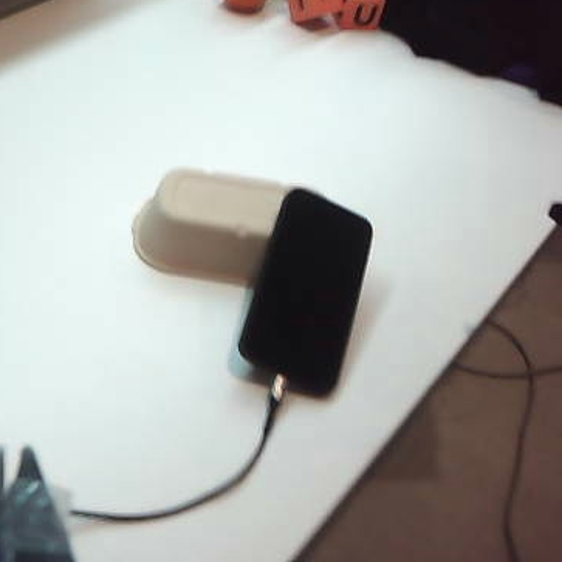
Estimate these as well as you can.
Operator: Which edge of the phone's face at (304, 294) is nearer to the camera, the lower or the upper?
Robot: lower
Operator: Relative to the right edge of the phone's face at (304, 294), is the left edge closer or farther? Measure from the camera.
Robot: closer
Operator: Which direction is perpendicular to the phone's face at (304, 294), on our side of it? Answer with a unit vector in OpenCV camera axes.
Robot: (0.45, -0.32, -0.83)
